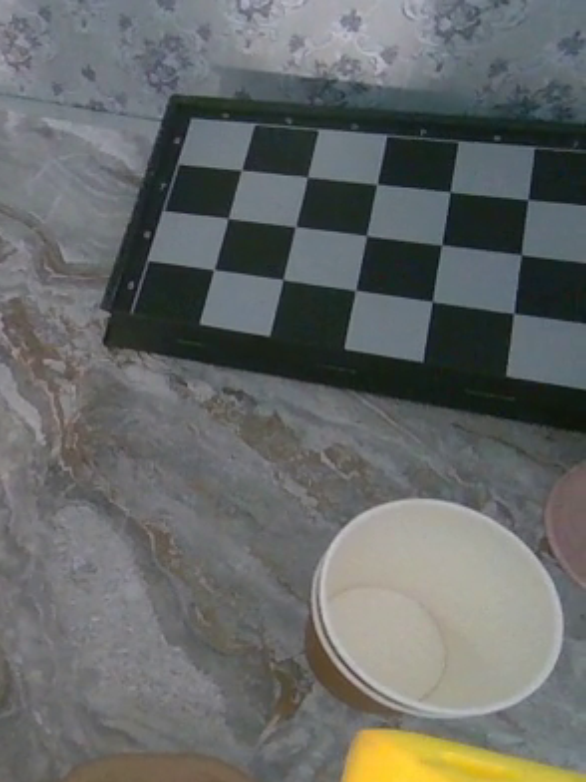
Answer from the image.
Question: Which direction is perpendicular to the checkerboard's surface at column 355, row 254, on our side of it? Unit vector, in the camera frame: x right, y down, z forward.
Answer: (0.15, -0.49, -0.86)

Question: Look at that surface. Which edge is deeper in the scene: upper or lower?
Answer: upper

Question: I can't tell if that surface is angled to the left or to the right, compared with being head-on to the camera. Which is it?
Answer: right

